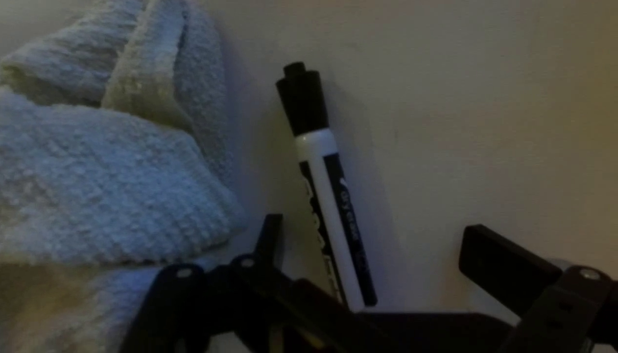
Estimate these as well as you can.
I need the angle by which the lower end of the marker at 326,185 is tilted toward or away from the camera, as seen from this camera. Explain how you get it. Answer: Ends: lower 359,311; upper 294,63
Axis, upper to lower (right, down, forward): (0.26, 0.97, 0.04)
Result: 5° away
